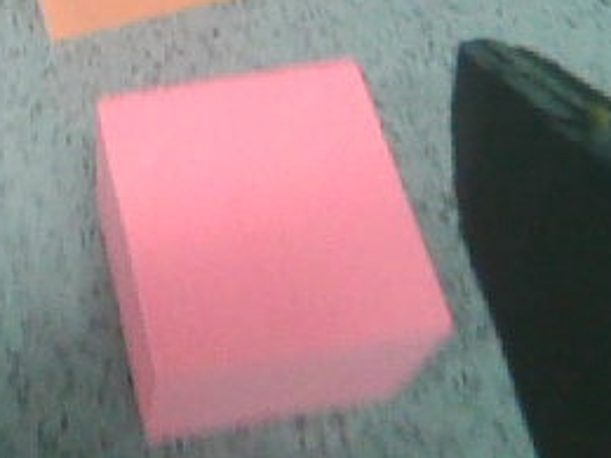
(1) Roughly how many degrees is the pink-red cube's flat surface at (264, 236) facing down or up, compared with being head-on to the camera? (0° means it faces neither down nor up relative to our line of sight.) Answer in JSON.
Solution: {"direction": "up", "degrees": 19}
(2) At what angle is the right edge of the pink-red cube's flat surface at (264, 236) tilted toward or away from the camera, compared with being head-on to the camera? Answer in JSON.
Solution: {"direction": "away", "degrees": 7}
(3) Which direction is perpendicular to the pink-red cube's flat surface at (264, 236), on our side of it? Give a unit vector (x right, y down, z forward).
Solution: x=0.14, y=-0.33, z=-0.94
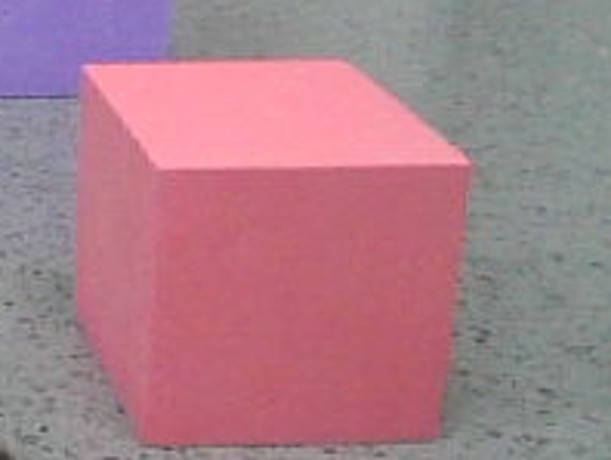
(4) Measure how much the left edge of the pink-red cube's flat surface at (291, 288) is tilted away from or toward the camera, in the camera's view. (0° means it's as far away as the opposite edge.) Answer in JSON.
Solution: {"direction": "toward", "degrees": 20}
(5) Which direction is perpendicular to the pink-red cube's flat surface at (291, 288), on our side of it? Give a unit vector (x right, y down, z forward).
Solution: x=0.32, y=0.43, z=-0.84
